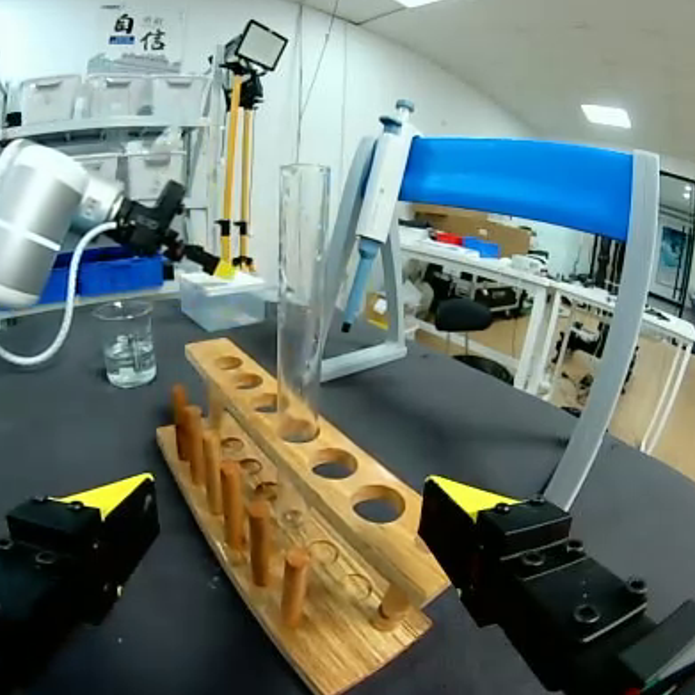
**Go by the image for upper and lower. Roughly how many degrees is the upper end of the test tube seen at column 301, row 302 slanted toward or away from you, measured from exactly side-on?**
Toward me by 21 degrees

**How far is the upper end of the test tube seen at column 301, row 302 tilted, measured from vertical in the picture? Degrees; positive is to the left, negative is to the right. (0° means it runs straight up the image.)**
-2

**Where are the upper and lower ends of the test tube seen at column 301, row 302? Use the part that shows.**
column 305, row 164 and column 296, row 441

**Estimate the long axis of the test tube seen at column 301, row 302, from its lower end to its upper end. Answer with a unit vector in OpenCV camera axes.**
x=0.08, y=-0.91, z=-0.41

